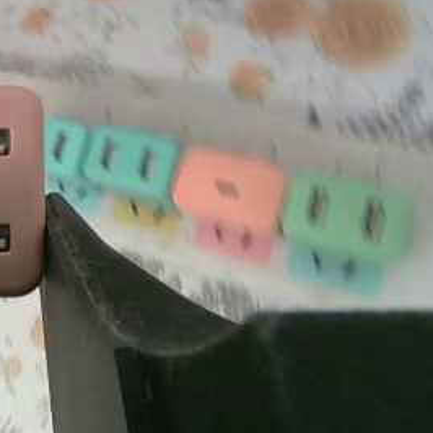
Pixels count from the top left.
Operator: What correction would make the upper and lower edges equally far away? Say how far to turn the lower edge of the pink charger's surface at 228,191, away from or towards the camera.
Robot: Turn it away from the camera by 10°
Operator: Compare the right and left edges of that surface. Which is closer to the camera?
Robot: The right edge
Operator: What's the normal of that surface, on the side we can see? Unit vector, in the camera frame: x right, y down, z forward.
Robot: (-0.17, -0.13, -0.98)
